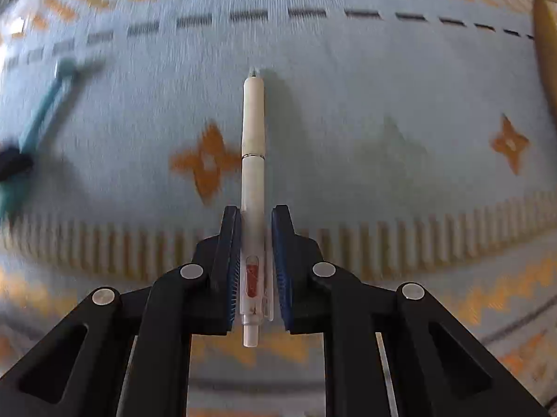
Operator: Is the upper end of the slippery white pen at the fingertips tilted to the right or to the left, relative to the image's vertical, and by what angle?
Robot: 1° left.
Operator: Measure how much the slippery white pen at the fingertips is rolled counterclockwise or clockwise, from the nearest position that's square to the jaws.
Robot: 1° CCW.
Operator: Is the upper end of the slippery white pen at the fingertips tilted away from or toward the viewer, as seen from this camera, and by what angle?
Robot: 17° away.
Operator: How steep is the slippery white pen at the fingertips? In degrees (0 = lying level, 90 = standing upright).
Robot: 7°.
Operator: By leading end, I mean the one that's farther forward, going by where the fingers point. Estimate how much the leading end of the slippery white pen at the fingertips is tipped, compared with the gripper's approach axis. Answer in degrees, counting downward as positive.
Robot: -48
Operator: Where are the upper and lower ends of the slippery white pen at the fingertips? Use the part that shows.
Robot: (252, 71) and (256, 346)
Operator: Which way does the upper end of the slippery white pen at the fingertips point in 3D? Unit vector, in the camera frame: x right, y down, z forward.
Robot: (-0.04, -0.97, 0.23)
